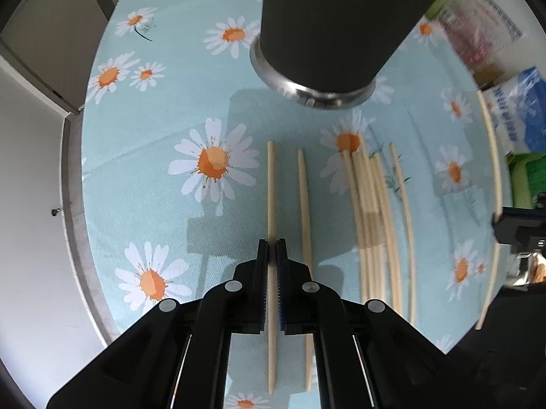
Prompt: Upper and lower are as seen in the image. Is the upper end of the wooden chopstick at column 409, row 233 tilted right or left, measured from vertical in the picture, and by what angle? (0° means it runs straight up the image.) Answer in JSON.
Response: {"direction": "left", "degrees": 6}

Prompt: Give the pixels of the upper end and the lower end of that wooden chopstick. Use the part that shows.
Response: column 391, row 143 and column 411, row 325

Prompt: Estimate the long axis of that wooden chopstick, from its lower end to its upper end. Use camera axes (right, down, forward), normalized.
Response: x=-0.15, y=-0.98, z=0.10

